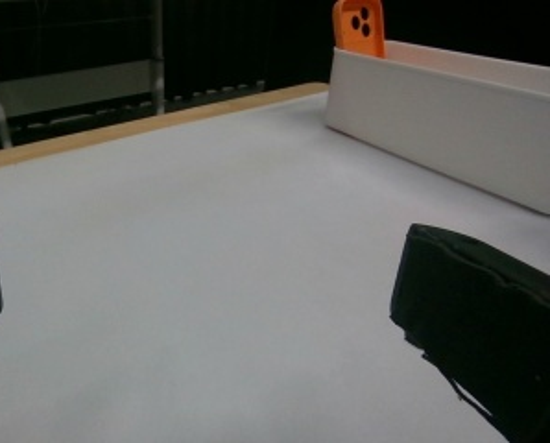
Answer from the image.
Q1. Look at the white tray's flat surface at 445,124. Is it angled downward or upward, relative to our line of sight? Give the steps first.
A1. Normal (right, down, forward): (-0.72, 0.34, -0.60)
Result: down

